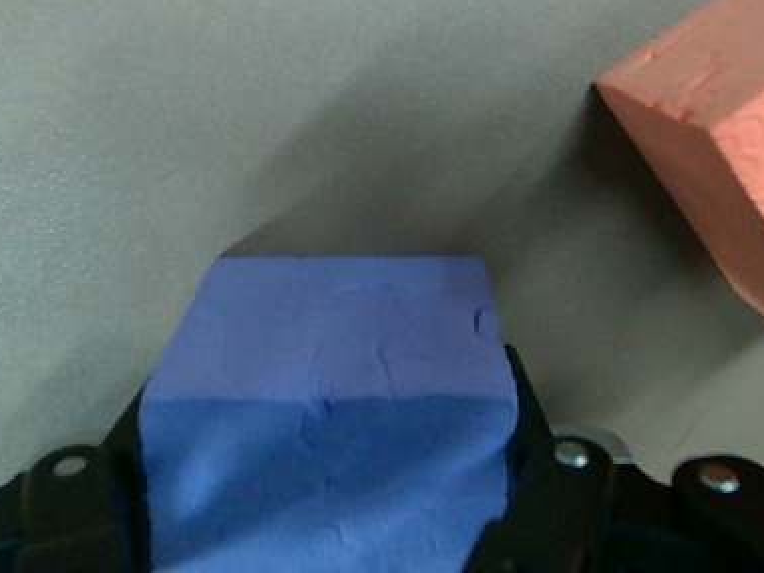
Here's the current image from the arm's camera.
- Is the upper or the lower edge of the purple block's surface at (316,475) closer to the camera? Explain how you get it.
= Normal (right, down, forward): [0.02, 0.27, -0.96]
Result: Upper.
